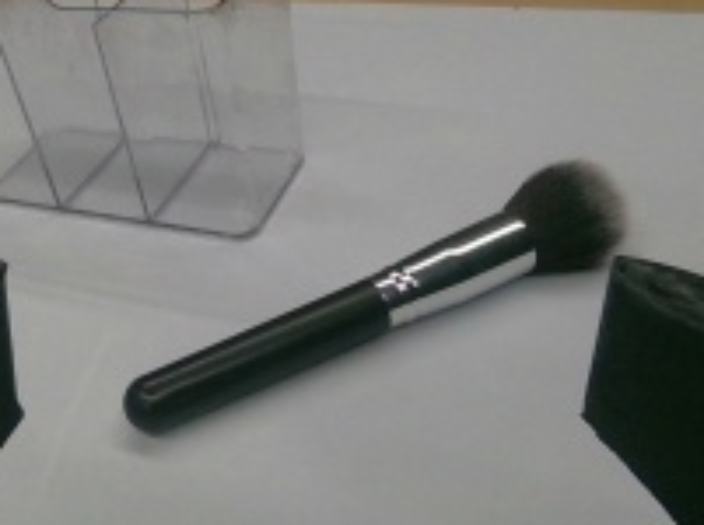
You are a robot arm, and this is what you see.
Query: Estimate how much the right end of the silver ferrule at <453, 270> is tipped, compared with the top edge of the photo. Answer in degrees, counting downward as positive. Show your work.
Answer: Ends: right <530, 235>; left <381, 303>
Result: -24
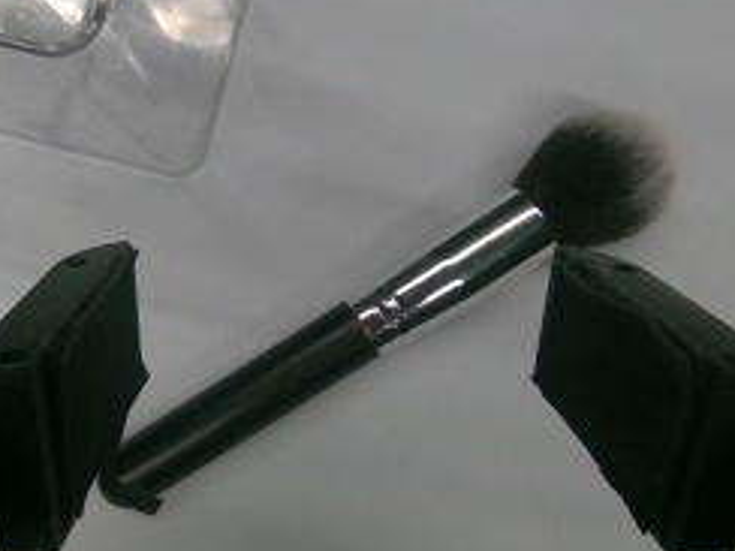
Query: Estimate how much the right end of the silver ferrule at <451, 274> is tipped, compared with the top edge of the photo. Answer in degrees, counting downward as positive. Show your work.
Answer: Ends: right <542, 215>; left <365, 331>
Result: -33
